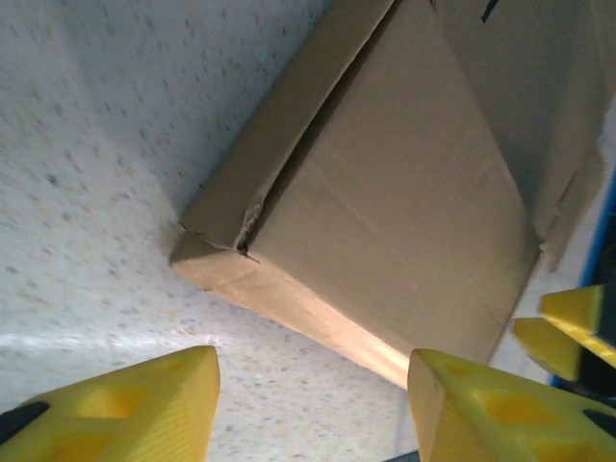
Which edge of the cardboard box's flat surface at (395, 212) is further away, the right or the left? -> right
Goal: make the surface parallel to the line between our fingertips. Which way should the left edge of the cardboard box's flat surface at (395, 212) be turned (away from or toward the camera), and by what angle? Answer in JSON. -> {"turn": "away", "degrees": 40}
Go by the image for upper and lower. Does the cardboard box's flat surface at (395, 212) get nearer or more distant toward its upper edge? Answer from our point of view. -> nearer
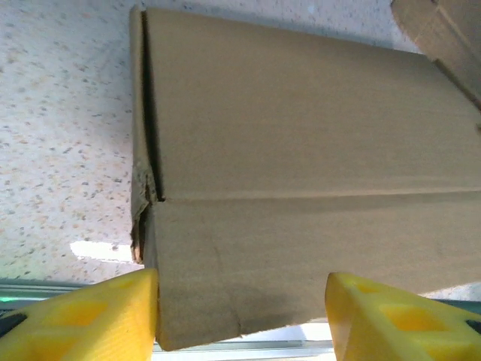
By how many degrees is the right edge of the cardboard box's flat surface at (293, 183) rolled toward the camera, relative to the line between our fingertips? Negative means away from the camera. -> -19
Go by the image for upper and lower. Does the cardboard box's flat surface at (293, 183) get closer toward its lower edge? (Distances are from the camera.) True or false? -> true
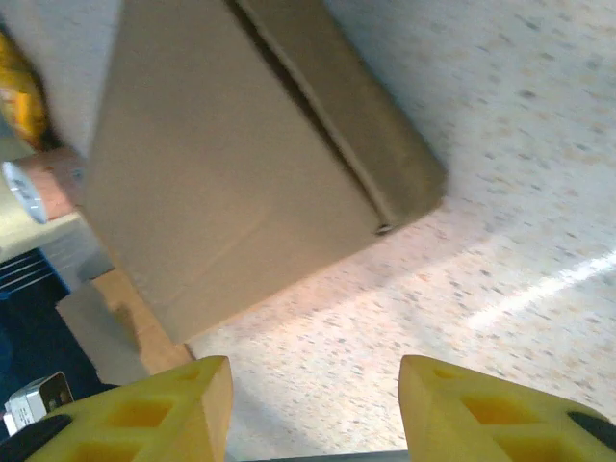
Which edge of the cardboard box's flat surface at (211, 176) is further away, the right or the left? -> left
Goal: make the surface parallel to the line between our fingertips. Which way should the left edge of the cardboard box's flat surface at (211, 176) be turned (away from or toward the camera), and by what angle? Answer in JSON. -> {"turn": "toward", "degrees": 37}
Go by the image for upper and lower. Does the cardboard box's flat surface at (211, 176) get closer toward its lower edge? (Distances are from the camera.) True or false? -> false
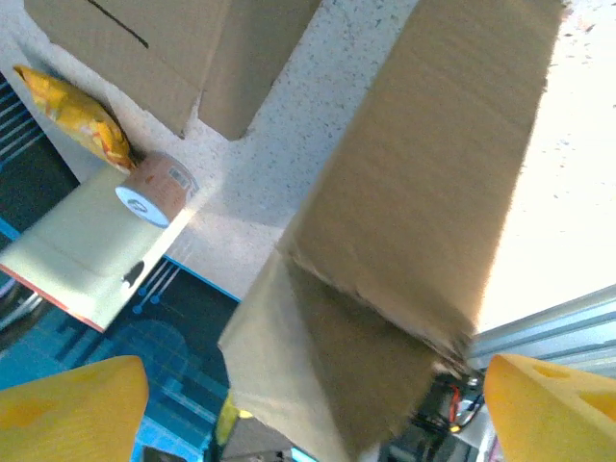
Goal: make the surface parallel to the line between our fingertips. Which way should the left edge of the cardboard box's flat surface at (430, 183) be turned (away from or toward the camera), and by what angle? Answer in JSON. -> {"turn": "away", "degrees": 17}
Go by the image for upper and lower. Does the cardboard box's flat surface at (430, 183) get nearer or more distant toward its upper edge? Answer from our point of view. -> more distant
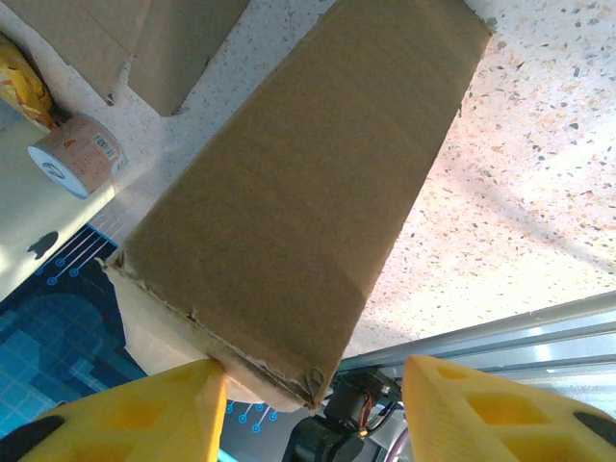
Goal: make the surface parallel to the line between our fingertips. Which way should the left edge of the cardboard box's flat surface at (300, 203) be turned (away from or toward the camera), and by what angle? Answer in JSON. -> {"turn": "away", "degrees": 27}
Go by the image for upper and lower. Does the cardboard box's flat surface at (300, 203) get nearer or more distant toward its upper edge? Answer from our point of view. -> more distant
